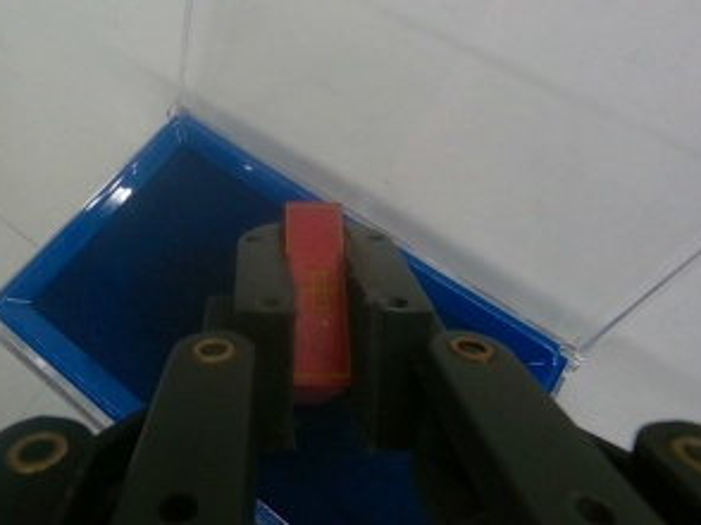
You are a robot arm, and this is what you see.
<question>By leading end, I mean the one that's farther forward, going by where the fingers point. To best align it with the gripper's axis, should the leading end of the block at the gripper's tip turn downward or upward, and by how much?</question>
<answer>turn it downward by 48 degrees</answer>
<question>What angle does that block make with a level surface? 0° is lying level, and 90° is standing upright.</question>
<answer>1 degree</answer>
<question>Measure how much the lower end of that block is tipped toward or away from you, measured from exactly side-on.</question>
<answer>toward me by 18 degrees</answer>
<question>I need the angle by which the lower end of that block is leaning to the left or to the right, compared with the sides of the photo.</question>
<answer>to the right by 2 degrees</answer>
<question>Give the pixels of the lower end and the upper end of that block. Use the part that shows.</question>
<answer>(323, 402) and (316, 201)</answer>
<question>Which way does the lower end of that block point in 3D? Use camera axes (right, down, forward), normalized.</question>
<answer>(0.05, 0.93, -0.36)</answer>
